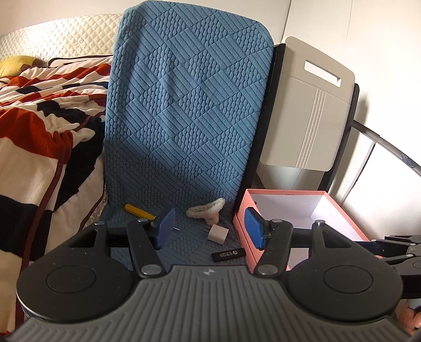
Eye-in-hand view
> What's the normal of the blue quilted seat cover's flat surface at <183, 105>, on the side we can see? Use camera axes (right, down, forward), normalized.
x=0.13, y=0.43, z=-0.89
